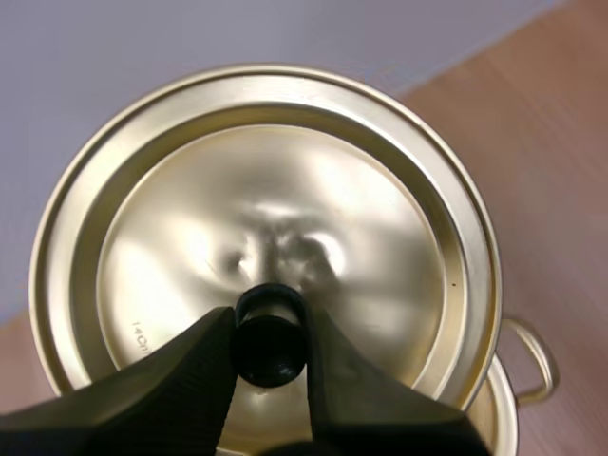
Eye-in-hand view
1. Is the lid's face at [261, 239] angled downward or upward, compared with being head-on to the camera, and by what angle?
3 degrees down
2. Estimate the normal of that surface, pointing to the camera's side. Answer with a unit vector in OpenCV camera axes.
(0.00, 0.03, -1.00)
